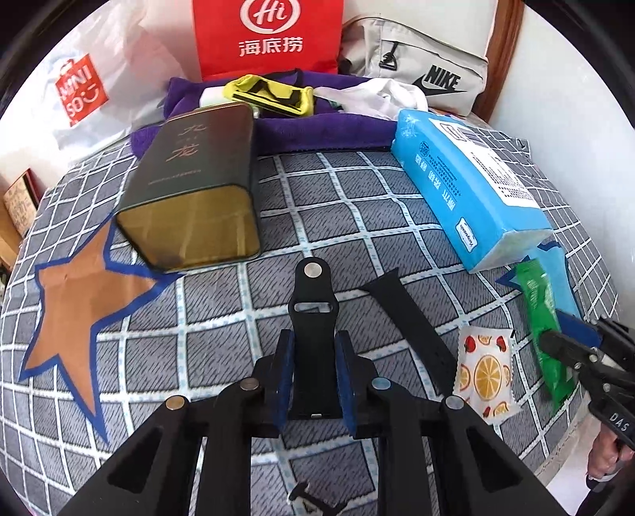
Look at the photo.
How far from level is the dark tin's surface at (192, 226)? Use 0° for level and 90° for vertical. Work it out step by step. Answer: Normal (right, down, forward): (0.19, 0.83, -0.52)
Up: (0.08, -0.56, -0.82)
Result: 89 degrees
